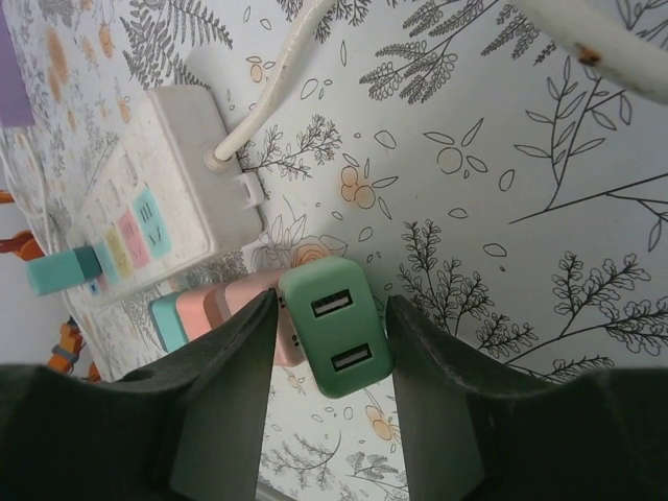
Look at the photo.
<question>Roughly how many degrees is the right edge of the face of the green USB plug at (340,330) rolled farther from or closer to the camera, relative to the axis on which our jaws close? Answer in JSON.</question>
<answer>{"direction": "farther", "degrees": 5}</answer>
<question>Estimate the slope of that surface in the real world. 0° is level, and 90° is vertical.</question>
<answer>53°</answer>
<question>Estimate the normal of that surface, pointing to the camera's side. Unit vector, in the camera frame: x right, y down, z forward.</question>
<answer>x=0.07, y=0.04, z=-1.00</answer>
